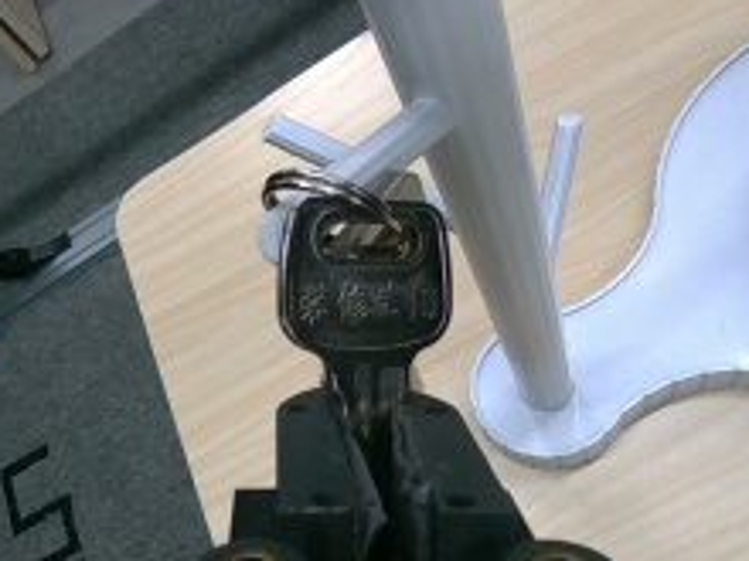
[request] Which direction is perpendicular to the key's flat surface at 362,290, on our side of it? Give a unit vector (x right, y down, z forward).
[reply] x=0.14, y=-0.11, z=-0.98
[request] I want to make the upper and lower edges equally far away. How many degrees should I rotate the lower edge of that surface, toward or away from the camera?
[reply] Turn it 5 degrees away from the camera.
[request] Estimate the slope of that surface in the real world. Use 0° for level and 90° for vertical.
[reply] 32 degrees.
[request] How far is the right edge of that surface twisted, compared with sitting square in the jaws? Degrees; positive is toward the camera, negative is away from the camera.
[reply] -2
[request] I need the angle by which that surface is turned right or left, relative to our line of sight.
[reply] 7 degrees right.
